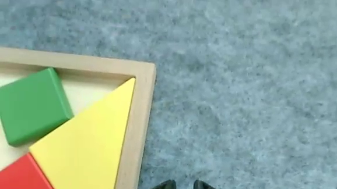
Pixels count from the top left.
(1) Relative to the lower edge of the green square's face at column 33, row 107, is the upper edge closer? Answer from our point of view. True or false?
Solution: false
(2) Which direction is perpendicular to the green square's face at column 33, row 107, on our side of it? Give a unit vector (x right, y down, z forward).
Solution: [-0.05, -0.41, -0.91]
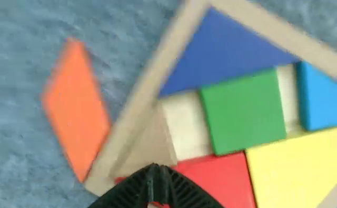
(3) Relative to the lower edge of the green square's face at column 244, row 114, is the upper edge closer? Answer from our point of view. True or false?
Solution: true
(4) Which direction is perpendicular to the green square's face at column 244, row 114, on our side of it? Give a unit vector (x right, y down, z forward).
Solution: [-0.08, 0.14, -0.99]
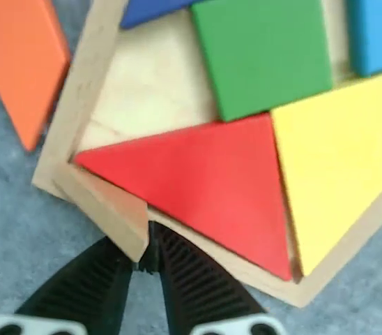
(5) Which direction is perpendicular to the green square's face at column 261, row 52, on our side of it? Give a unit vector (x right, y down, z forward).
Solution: [0.04, 0.35, -0.93]
